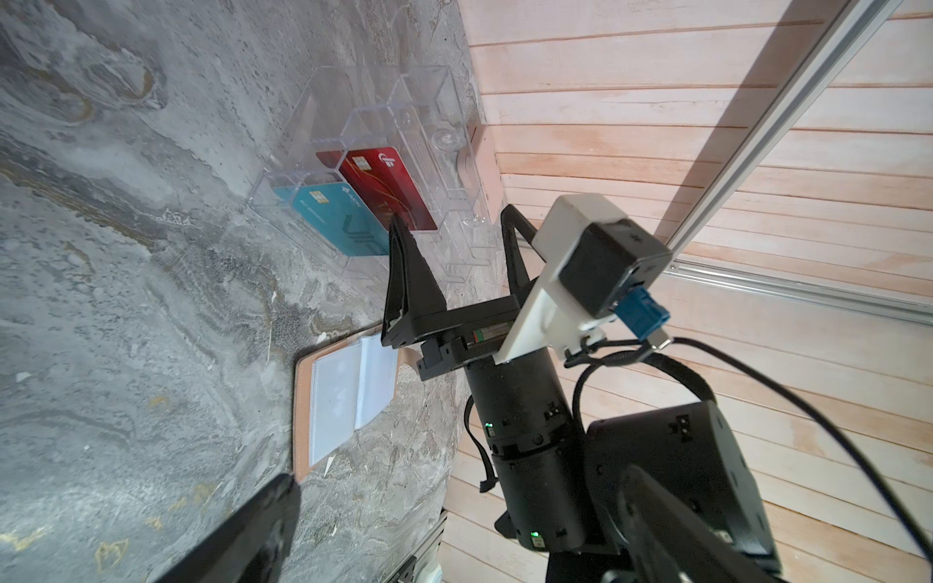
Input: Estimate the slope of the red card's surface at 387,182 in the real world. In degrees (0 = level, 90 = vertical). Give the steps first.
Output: Normal (right, down, forward): [-0.11, 0.93, -0.36]
Up: [0.92, 0.22, -0.32]
Result: 77°.
